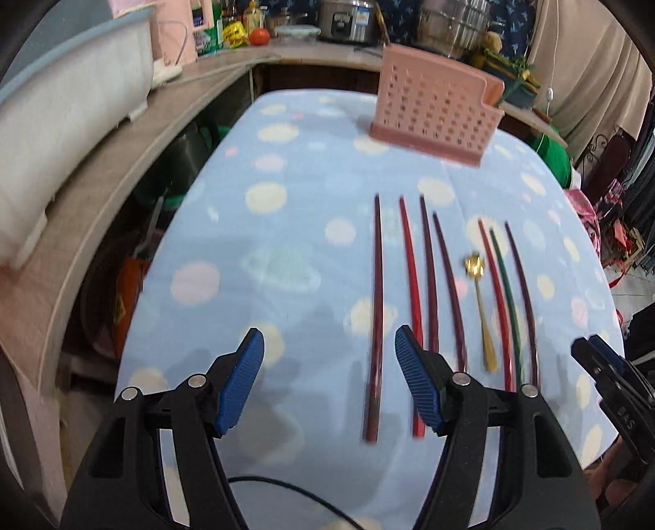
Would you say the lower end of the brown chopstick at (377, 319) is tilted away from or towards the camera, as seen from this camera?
Towards the camera

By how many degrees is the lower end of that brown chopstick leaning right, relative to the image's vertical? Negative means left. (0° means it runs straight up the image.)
-1

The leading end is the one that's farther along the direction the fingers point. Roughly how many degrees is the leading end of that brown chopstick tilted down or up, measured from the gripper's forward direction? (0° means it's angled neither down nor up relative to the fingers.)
43 deg up

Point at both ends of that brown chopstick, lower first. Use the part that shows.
(370, 442) and (376, 194)

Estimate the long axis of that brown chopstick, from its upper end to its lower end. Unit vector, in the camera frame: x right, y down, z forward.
(-0.10, 0.85, -0.52)

